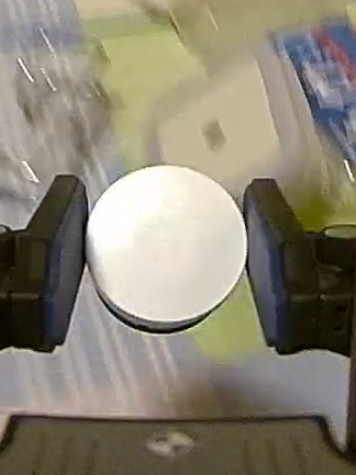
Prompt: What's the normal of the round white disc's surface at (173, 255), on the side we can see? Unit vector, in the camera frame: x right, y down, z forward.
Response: x=0.05, y=-0.40, z=-0.92

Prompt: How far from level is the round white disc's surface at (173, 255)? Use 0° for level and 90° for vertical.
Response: 10°

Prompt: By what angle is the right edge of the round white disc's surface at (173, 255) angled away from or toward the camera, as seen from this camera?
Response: away from the camera by 3°

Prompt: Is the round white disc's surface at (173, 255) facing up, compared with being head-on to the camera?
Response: yep

